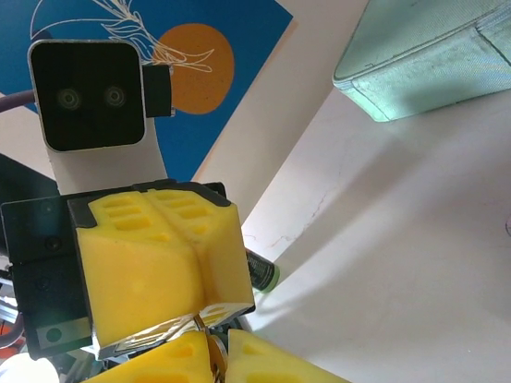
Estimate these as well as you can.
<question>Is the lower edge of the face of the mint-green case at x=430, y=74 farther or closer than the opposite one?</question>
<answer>farther</answer>
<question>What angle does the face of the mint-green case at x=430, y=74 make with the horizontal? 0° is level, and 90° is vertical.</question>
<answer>88°</answer>
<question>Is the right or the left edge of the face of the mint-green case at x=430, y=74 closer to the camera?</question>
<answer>right</answer>
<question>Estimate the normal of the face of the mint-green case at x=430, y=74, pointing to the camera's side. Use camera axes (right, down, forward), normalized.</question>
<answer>[-0.46, 0.85, -0.26]</answer>
